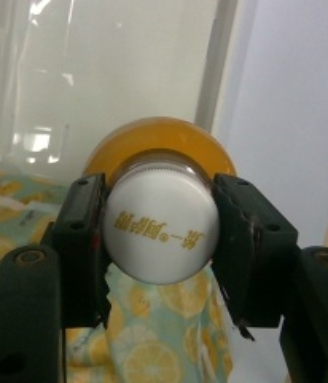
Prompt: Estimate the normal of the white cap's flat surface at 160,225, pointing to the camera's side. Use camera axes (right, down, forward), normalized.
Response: [0.05, 0.23, -0.97]

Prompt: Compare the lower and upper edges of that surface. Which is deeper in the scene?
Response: lower

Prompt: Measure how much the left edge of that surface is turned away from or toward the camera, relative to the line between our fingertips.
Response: 3° away

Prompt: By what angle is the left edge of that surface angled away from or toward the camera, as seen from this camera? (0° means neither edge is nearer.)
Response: 2° toward

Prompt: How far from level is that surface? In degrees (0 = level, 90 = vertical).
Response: 6°

